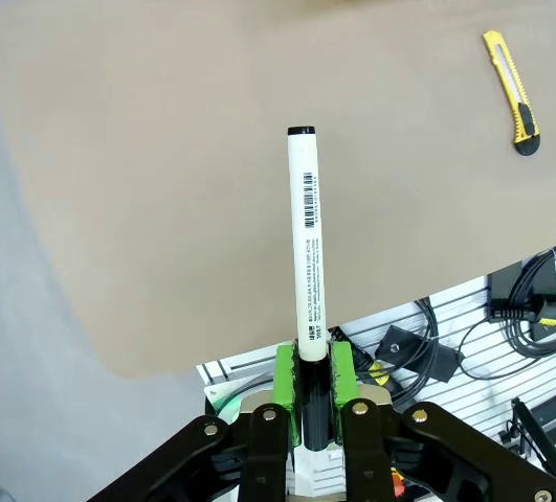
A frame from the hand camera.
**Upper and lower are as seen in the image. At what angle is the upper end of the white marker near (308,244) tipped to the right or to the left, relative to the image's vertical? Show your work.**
Ends: upper (303,126); lower (311,361)
Result: 2° left

